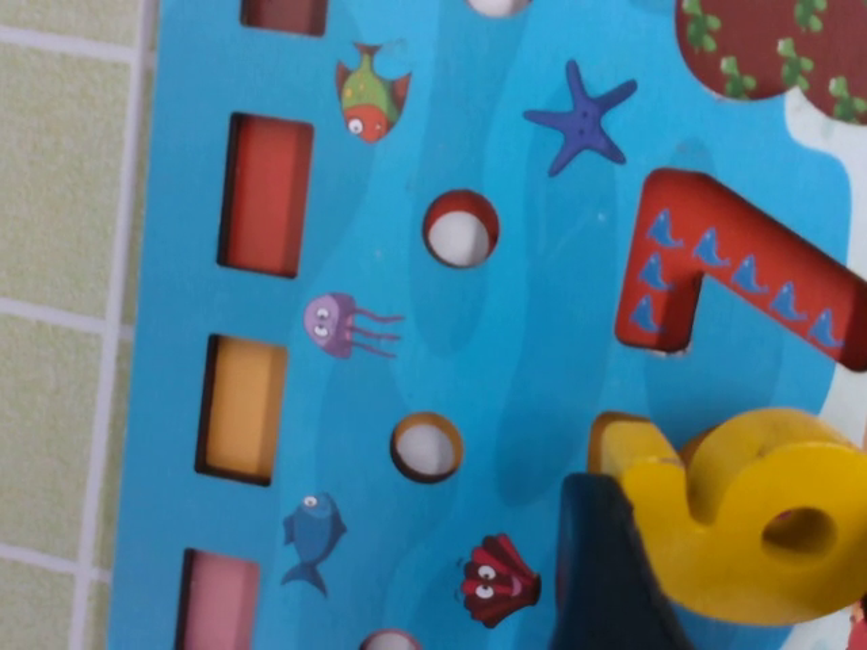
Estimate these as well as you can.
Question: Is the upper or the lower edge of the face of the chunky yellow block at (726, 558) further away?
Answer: the lower edge

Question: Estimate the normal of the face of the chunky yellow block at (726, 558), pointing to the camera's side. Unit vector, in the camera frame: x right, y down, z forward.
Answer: (-0.02, 0.27, -0.96)

